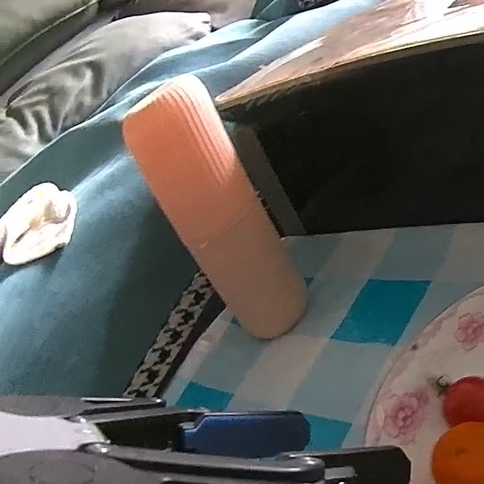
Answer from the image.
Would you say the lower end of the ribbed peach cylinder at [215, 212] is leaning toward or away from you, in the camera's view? Away from me
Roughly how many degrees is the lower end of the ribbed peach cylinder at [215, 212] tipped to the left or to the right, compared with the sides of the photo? 30° to the right
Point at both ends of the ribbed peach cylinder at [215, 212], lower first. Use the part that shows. [288, 329] and [152, 91]
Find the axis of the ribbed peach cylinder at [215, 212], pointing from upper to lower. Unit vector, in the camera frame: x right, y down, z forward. (0.51, 0.77, 0.39)
